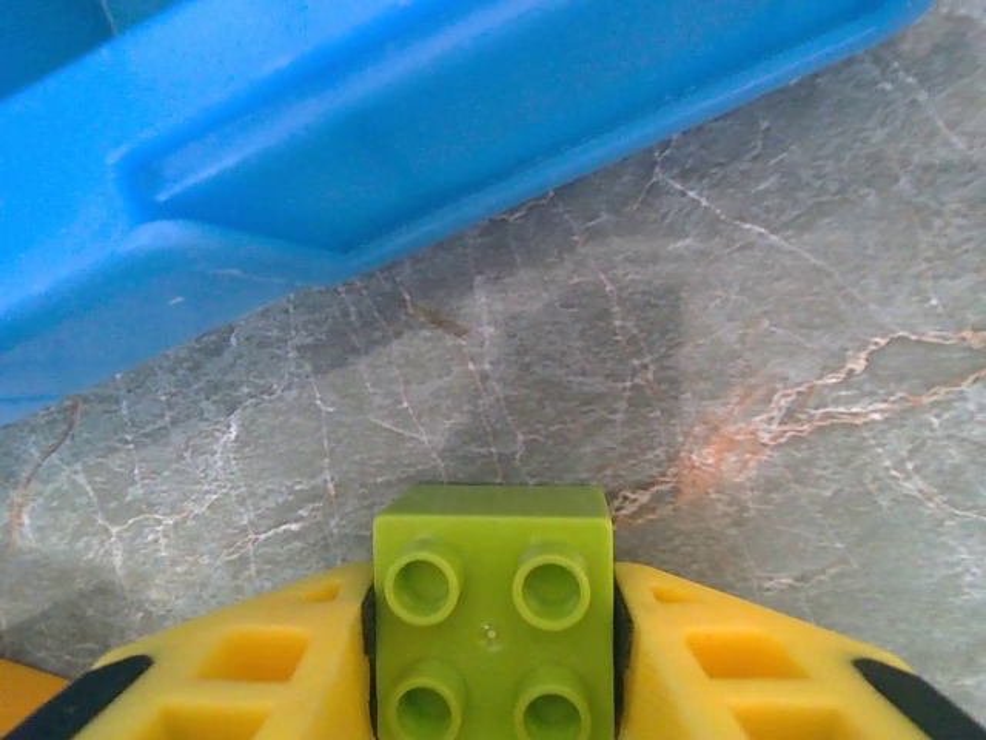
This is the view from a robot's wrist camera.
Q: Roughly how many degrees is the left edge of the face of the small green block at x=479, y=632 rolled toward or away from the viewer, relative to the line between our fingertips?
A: away from the viewer by 5 degrees
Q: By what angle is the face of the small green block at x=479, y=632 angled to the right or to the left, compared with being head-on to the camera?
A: to the left by 8 degrees
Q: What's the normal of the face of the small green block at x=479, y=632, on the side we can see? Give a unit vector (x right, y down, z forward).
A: [-0.11, -0.01, -0.99]
